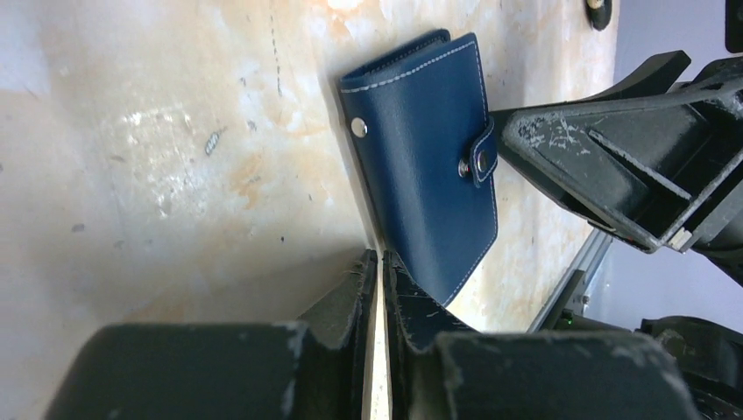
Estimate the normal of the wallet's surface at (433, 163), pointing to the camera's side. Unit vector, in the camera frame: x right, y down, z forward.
(0.72, 0.15, -0.68)
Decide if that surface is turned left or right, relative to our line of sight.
right
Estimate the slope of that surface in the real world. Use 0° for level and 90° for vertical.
2°
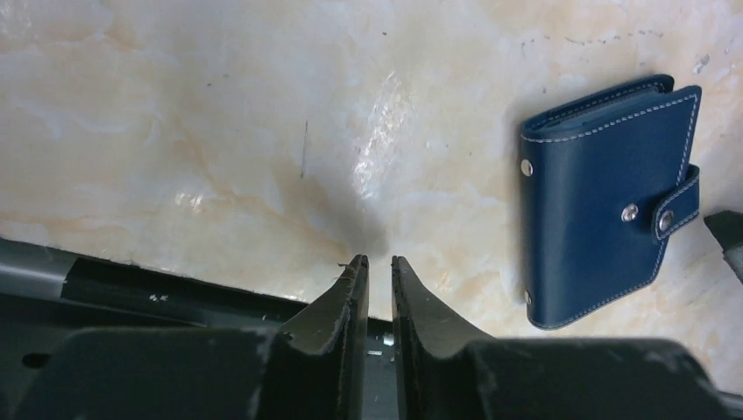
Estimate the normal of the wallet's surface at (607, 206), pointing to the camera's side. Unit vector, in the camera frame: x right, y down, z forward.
(0.30, 0.44, -0.85)
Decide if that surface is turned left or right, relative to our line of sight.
right
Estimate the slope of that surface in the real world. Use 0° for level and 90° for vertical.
1°
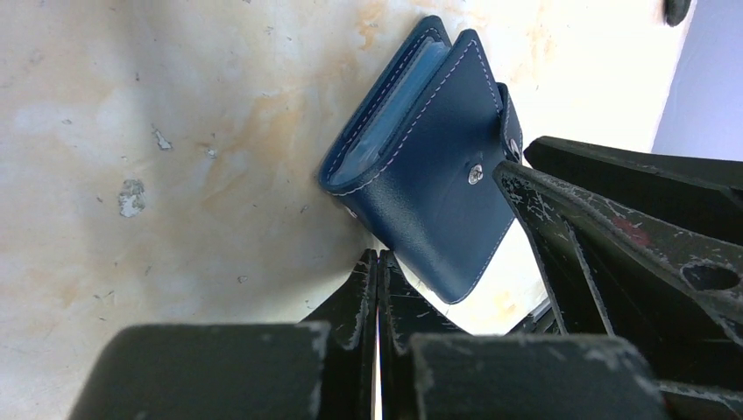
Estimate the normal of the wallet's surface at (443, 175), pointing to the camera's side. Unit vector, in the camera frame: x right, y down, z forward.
(0.66, 0.30, -0.69)
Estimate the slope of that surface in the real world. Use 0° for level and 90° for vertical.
2°
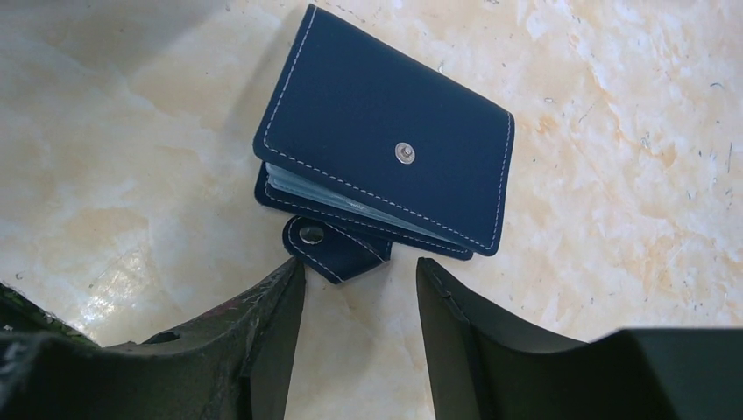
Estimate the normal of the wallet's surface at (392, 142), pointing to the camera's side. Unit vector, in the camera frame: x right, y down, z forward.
(0.44, -0.22, -0.87)
